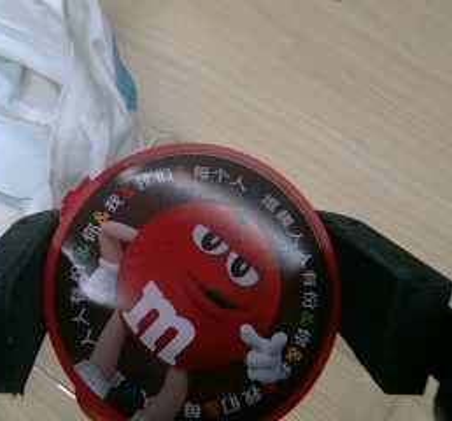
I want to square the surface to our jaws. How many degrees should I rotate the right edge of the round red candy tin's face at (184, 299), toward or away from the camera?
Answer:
0 degrees
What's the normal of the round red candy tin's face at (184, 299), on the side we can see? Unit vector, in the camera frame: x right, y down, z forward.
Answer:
x=0.20, y=-0.02, z=-0.98
